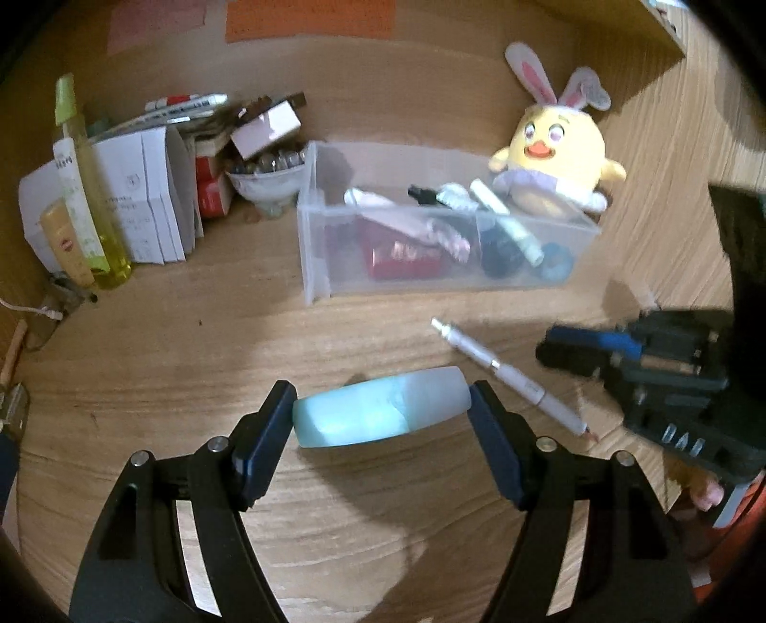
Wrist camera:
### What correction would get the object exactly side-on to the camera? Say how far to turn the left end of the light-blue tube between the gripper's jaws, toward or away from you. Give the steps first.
Ends: left (294, 427); right (468, 387)
Axis, right to left (right, down, forward): x=-0.97, y=0.19, z=-0.16
Result: turn it 6 deg away from me

